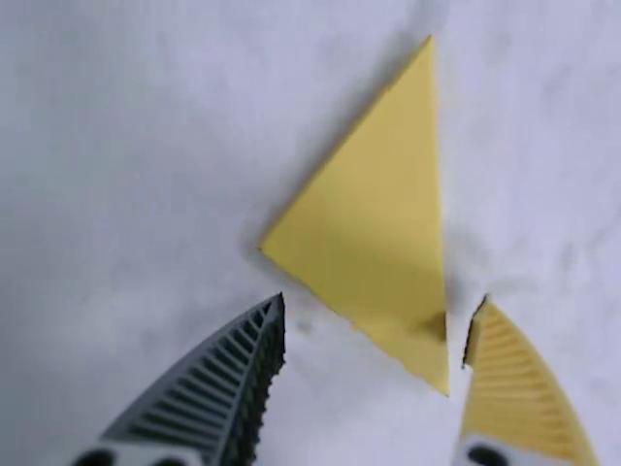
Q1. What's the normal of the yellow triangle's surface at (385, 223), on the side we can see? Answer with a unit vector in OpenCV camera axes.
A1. [-0.05, 0.13, -0.99]

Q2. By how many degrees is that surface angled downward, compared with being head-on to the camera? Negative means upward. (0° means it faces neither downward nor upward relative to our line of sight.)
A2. 6

